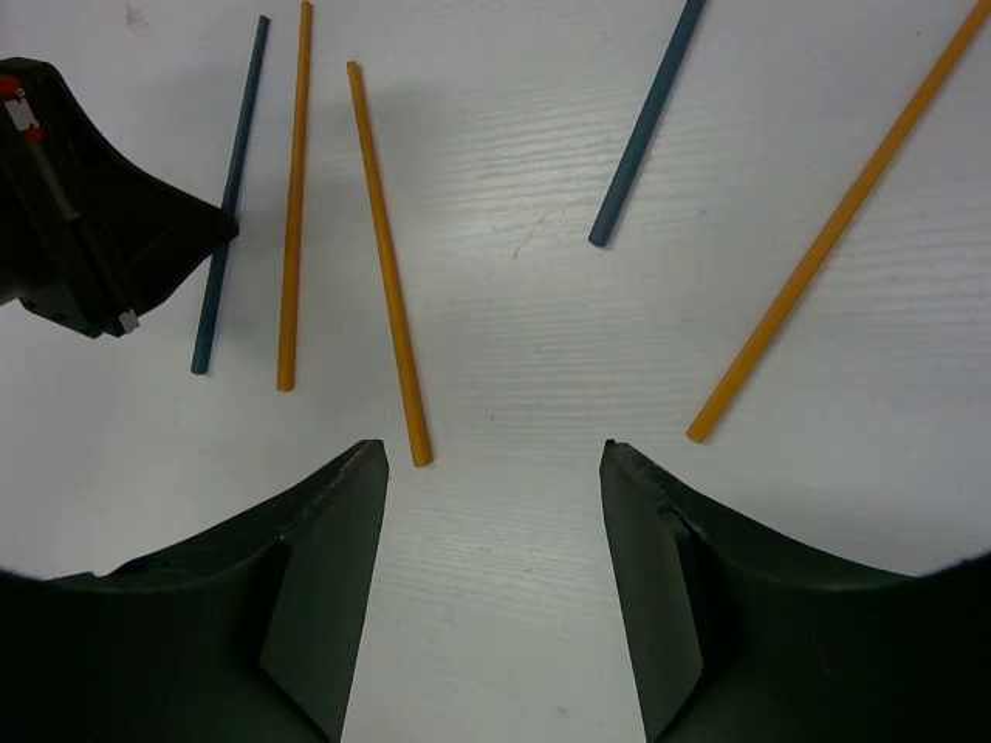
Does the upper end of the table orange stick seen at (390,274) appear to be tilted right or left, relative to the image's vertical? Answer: left
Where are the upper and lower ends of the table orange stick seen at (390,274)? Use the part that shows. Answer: (352,61) and (424,466)
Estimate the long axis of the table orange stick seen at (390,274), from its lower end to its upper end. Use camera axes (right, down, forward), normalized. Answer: [-0.18, -0.98, 0.01]
